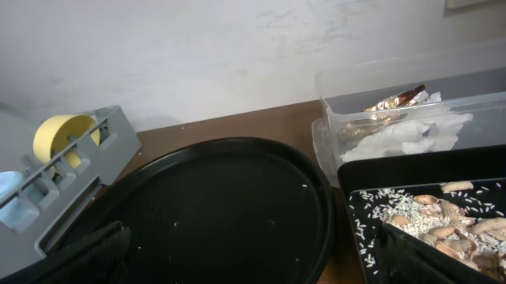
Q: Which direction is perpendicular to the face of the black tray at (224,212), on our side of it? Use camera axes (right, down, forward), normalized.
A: (-0.22, -0.84, -0.50)
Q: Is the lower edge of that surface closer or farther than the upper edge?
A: closer
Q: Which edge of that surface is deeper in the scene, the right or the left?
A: left
